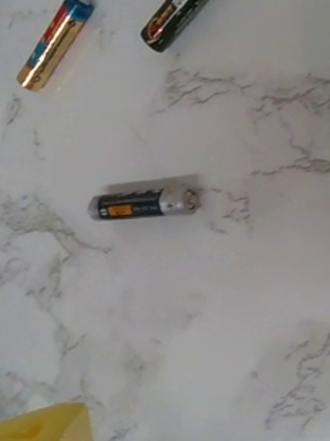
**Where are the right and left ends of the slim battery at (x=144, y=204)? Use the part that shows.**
(x=199, y=198) and (x=88, y=210)

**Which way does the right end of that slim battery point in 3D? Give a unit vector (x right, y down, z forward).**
[0.83, -0.08, -0.56]

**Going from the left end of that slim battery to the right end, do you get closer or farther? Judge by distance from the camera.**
closer

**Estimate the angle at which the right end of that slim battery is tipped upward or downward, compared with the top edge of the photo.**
up by 6 degrees

